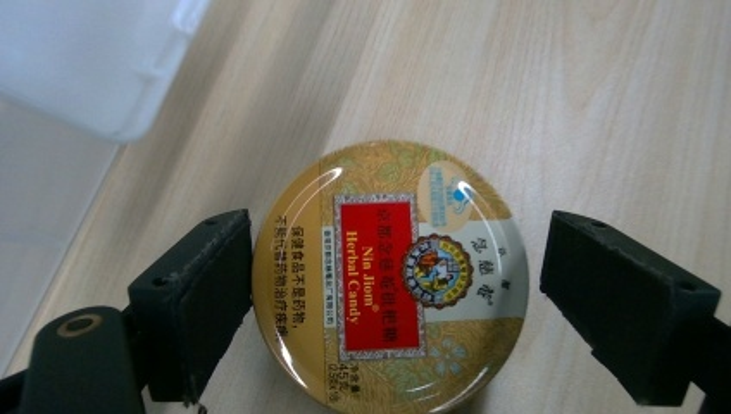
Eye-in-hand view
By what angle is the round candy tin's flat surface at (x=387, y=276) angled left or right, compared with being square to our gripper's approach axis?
Right by 1 degree
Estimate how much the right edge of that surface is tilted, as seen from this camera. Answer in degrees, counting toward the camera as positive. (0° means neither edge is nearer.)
-4
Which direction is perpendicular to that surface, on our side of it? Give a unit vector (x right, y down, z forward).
(0.02, -0.19, -0.98)
